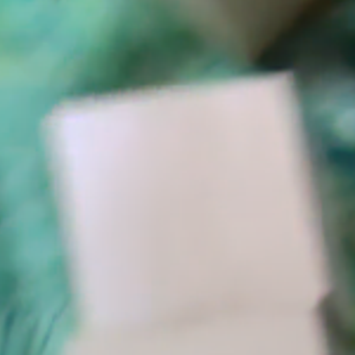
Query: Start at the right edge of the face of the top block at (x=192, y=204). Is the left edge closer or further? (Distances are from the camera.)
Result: Further
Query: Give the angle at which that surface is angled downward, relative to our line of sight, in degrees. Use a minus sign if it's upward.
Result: -17
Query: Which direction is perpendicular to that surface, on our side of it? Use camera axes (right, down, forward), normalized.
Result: [-0.26, -0.30, -0.92]
